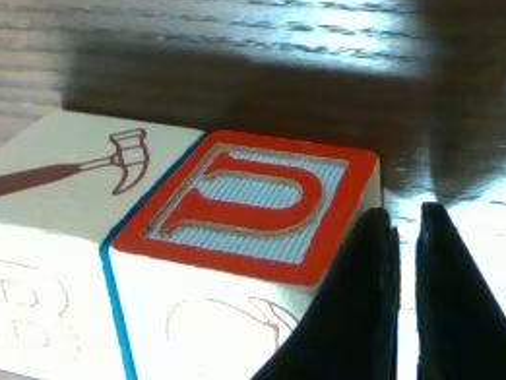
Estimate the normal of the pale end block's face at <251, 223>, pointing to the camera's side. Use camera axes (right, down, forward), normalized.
x=-0.16, y=-0.72, z=-0.68
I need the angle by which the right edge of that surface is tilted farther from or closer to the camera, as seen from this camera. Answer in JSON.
{"direction": "closer", "degrees": 13}
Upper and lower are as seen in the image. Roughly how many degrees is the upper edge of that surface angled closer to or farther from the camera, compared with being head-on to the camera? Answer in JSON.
{"direction": "farther", "degrees": 44}
